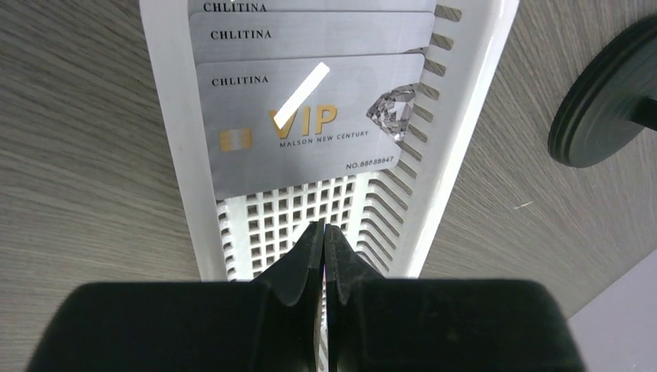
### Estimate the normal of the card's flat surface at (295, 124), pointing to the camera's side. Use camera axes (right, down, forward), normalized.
x=0.39, y=0.60, z=-0.70

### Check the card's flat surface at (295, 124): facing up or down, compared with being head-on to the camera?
Down.

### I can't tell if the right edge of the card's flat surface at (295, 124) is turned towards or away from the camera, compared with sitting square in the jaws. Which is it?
Away.

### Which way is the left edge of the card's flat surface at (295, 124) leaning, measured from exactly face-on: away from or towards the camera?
Towards.

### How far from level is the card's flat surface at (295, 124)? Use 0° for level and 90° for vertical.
2 degrees.

